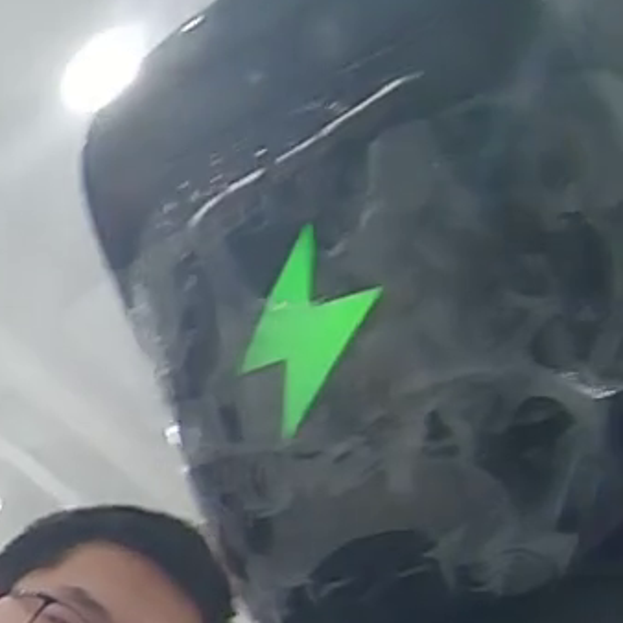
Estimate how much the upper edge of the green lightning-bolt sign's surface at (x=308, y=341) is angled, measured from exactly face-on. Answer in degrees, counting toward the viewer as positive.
7

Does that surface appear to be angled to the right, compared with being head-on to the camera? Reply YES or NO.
NO

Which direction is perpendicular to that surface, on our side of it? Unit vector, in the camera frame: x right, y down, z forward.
[-0.51, 0.09, -0.86]

